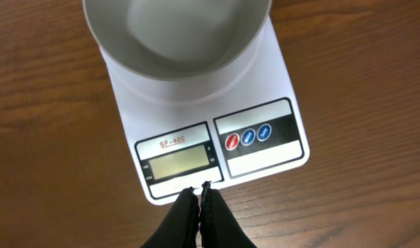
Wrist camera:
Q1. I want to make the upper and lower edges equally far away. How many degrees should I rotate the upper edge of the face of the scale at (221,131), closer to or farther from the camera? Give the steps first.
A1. Normal (right, down, forward): x=0.00, y=0.06, z=-1.00
Result: Turn it farther from the camera by 5°

